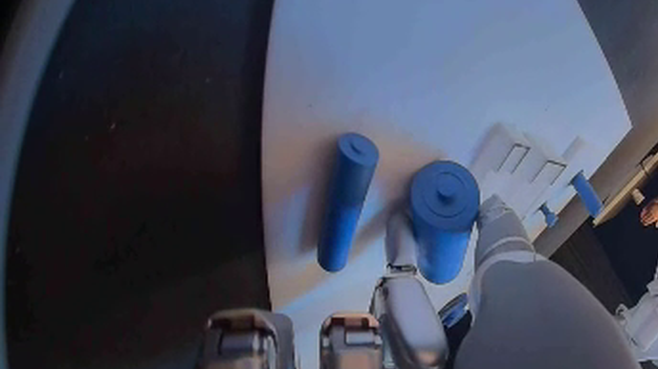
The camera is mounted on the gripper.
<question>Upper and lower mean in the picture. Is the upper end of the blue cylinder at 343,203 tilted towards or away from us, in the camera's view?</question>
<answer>Towards.</answer>
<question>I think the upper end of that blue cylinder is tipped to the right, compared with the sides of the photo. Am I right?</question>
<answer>Yes.</answer>
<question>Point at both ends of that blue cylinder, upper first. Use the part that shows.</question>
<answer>362,136 and 328,271</answer>
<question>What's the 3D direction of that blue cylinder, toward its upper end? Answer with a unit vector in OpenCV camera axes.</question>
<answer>(0.19, -0.77, -0.61)</answer>
